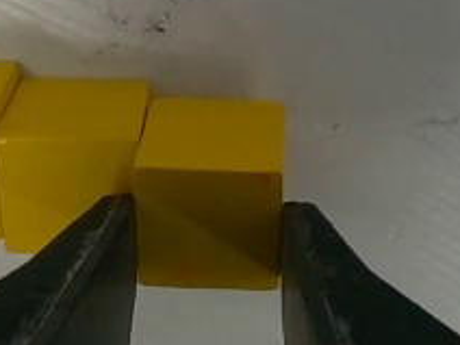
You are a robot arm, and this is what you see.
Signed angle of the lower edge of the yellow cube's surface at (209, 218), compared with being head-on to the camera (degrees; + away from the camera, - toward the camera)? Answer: 32
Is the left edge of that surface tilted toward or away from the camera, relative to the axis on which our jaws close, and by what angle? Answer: Away by 2°.
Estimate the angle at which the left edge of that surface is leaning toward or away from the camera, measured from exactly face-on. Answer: Away by 4°.
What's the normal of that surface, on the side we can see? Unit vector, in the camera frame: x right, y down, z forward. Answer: x=-0.04, y=0.48, z=-0.87
